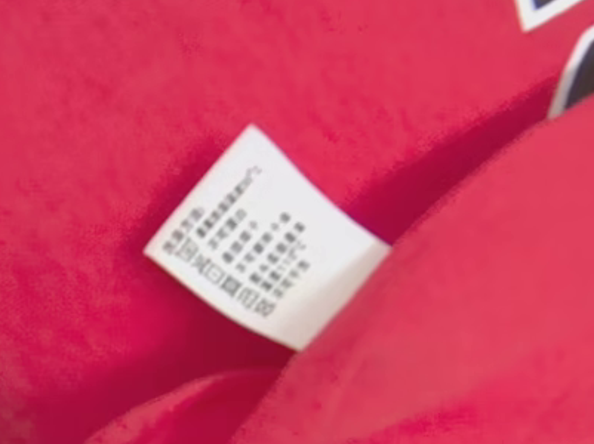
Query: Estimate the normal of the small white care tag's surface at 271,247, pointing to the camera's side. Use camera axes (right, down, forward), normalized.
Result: (0.36, 0.06, -0.93)
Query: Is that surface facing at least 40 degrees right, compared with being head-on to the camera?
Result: nope
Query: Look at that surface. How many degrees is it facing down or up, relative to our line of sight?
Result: 6 degrees down
